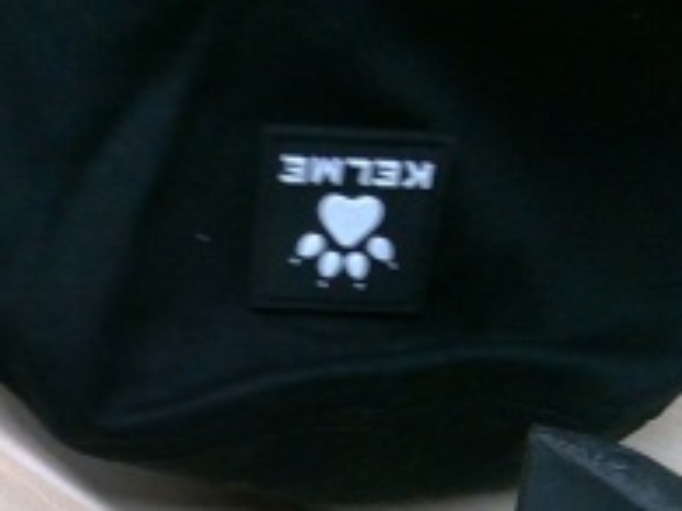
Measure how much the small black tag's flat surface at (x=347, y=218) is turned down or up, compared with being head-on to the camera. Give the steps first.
Normal (right, down, forward): [0.18, 0.23, -0.96]
Result: 11° down
